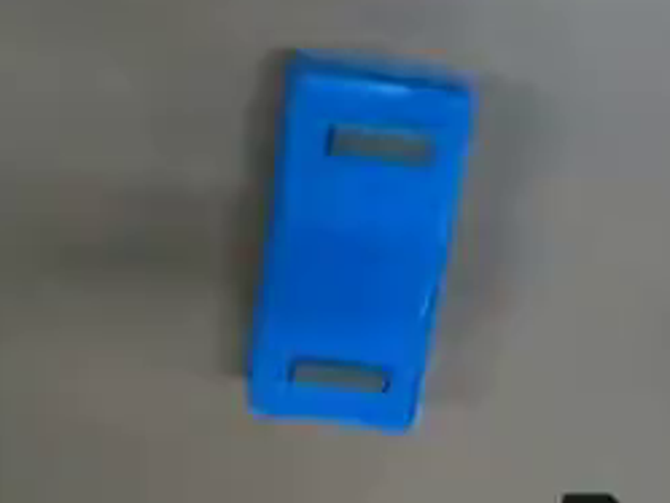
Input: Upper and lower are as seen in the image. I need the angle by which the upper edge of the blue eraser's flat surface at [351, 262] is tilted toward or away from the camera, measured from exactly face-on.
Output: toward by 21 degrees
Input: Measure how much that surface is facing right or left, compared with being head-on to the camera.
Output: right by 2 degrees
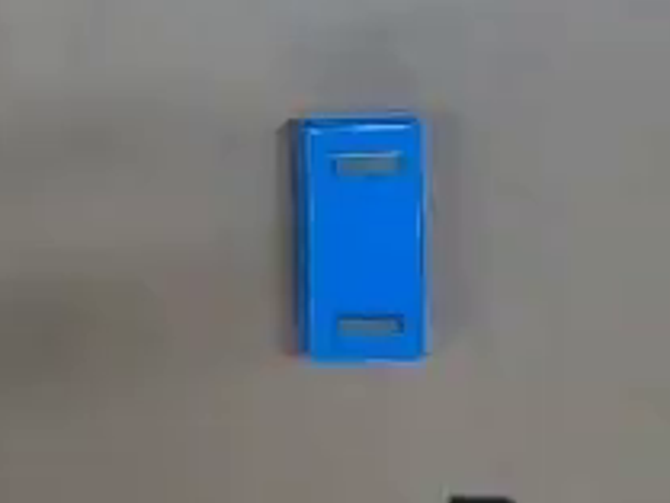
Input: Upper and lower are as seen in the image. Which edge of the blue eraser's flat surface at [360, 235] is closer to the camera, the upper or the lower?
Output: upper
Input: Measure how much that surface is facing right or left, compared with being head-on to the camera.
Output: right by 5 degrees
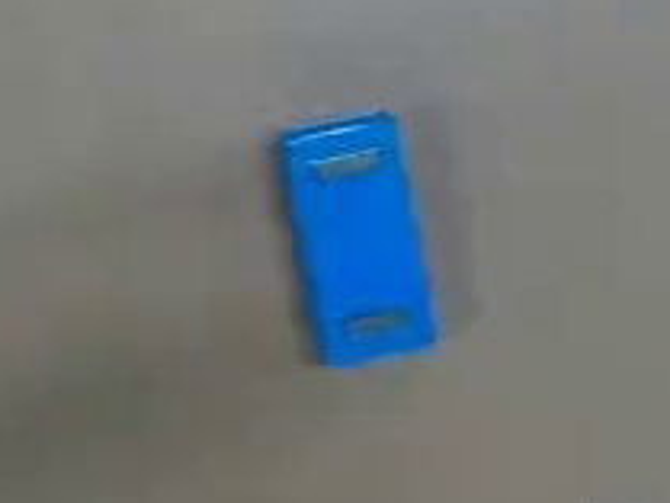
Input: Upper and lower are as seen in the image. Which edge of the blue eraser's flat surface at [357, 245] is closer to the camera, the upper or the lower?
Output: upper
